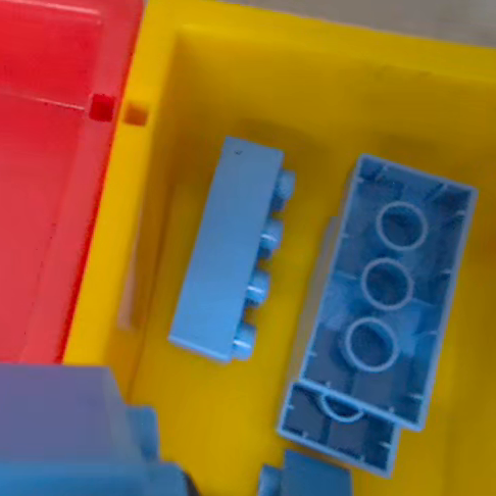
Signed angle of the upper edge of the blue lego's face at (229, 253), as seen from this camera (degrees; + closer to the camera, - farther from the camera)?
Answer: -11
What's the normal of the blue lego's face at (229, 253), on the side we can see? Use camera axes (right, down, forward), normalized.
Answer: (0.04, -0.19, -0.98)
